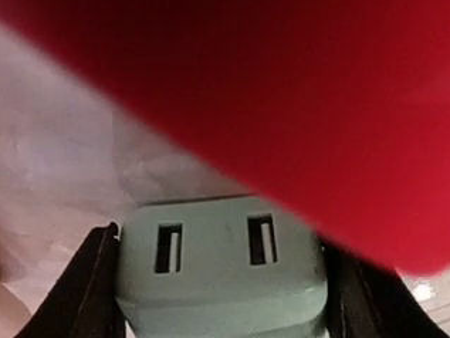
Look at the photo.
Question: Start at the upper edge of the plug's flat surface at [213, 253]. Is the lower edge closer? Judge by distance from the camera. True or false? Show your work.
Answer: Normal (right, down, forward): [0.00, -0.67, -0.74]
Result: true

